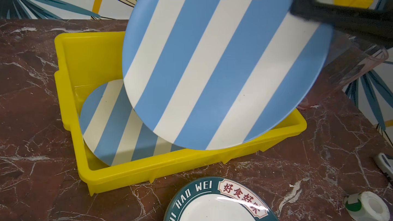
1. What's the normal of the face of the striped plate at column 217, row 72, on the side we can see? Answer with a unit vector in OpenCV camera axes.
x=-0.02, y=-0.14, z=-0.99
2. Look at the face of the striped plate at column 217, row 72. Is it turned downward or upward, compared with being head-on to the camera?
Up
